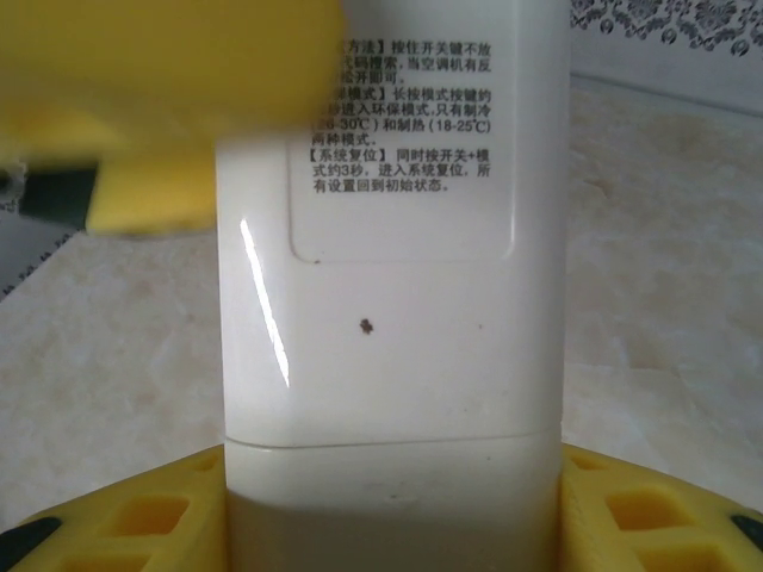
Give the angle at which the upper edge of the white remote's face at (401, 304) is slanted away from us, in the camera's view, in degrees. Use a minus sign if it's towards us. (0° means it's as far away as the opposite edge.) -5
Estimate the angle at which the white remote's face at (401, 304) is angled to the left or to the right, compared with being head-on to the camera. 6° right
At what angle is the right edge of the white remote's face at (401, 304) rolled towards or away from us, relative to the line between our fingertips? 4° away
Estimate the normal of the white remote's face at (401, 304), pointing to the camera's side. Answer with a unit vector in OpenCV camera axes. (0.07, 0.04, -1.00)
